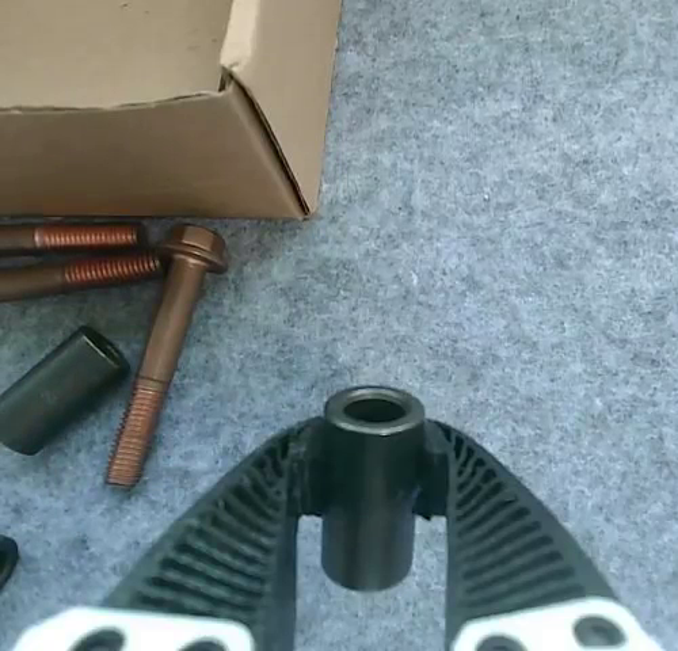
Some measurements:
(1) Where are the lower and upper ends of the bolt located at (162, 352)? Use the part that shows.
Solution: (121, 487) and (200, 227)
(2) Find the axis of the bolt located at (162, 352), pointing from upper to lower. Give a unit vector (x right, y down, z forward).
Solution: x=-0.23, y=0.96, z=-0.17
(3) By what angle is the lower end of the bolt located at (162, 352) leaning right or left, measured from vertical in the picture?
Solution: left by 17 deg
